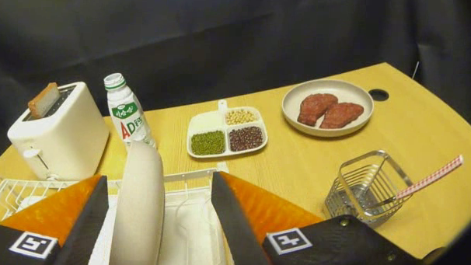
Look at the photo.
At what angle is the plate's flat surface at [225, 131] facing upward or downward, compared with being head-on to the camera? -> 50 degrees upward.
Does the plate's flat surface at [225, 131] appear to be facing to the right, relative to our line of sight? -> Nope.
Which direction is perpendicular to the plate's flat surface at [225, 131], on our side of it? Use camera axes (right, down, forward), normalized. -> [-0.10, -0.76, -0.64]
